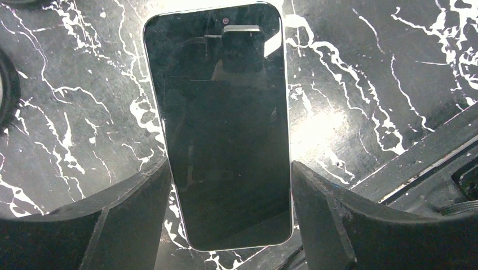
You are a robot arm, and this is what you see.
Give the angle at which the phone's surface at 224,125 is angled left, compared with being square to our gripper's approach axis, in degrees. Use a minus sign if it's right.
-2
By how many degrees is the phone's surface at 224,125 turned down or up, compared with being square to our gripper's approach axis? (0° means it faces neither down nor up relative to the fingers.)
Up by 32 degrees
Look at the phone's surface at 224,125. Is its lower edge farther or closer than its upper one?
Farther
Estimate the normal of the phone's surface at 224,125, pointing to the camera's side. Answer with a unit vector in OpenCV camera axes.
x=0.05, y=0.31, z=-0.95
